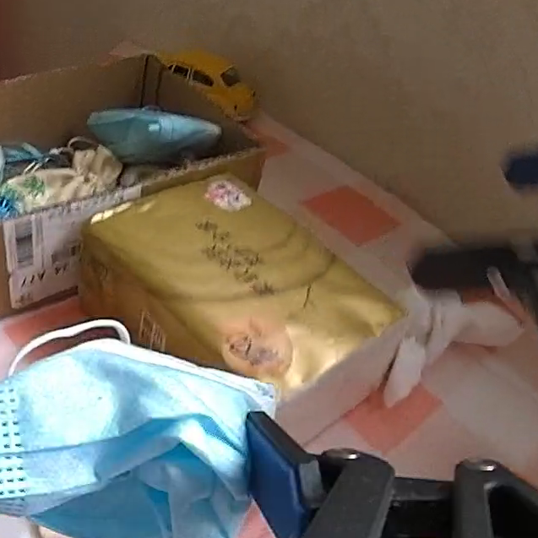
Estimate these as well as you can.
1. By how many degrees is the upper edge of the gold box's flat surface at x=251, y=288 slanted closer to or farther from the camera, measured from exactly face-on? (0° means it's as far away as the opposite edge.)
Farther from the camera by 47 deg
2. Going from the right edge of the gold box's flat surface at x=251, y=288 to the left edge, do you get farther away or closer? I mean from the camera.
Closer
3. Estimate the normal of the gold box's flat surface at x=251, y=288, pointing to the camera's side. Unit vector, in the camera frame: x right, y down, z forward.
[0.21, -0.74, -0.64]
